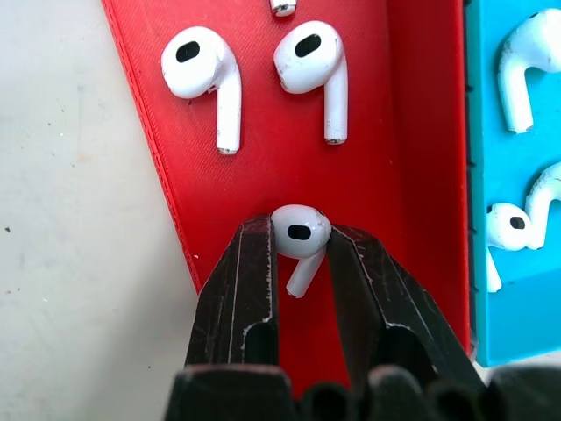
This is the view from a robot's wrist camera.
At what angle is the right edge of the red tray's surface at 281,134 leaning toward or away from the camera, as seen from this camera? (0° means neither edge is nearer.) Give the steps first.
Normal (right, down, forward): x=0.08, y=0.31, z=-0.95
Result: 5 degrees away
